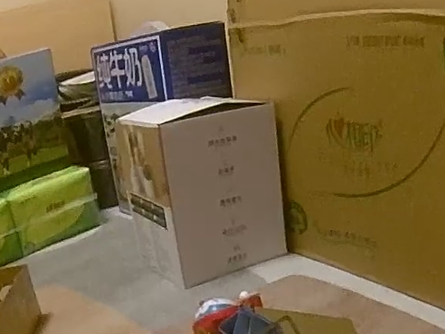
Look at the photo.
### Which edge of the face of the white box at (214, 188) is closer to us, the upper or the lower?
Upper

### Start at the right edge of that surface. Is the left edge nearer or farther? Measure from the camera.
Nearer

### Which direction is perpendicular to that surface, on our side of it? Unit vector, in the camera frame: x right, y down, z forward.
(0.47, 0.13, -0.87)

